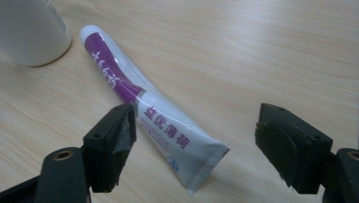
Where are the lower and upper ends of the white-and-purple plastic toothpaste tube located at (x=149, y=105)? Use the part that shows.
(x=210, y=177) and (x=84, y=27)

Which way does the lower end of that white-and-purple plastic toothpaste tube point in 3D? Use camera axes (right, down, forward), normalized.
x=0.61, y=0.62, z=-0.48

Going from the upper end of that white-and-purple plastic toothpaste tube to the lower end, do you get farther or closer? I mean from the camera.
closer

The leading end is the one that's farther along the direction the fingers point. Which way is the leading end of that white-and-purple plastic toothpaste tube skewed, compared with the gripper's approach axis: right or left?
left

